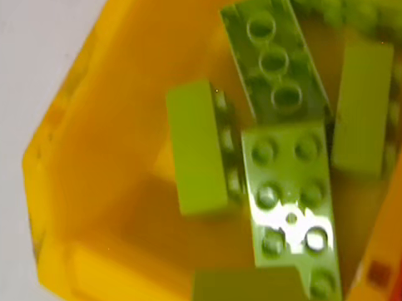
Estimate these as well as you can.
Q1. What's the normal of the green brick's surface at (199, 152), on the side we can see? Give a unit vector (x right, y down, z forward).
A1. [-0.28, -0.18, -0.94]

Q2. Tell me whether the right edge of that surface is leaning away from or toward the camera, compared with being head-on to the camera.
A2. toward

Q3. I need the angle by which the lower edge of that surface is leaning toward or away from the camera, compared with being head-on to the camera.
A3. toward by 11°

